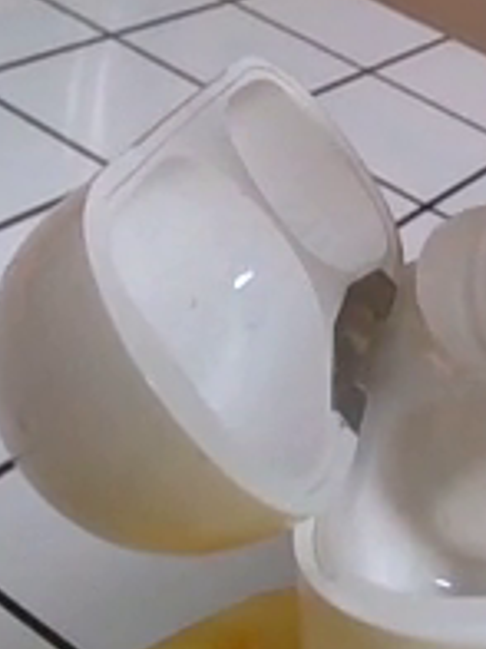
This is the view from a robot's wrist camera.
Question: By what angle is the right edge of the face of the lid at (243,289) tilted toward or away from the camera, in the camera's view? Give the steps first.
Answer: Normal (right, down, forward): x=0.31, y=-0.35, z=-0.88
Result: 20° away from the camera

